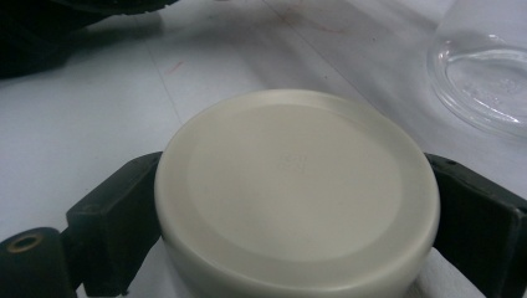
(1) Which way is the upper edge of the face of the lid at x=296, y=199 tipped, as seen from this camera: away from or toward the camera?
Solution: away
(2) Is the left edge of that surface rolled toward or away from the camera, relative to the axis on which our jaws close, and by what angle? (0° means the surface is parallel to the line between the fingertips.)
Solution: away by 1°
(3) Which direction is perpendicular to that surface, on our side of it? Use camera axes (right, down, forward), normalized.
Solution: x=-0.01, y=-0.67, z=-0.74
